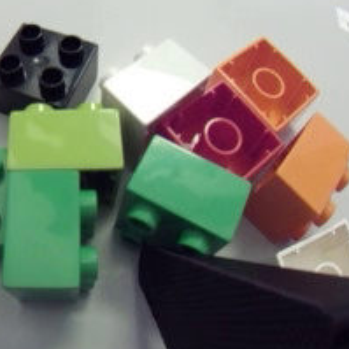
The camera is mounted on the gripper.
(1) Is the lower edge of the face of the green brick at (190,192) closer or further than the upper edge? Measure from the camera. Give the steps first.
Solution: Normal (right, down, forward): [0.22, -0.36, -0.91]
Result: closer
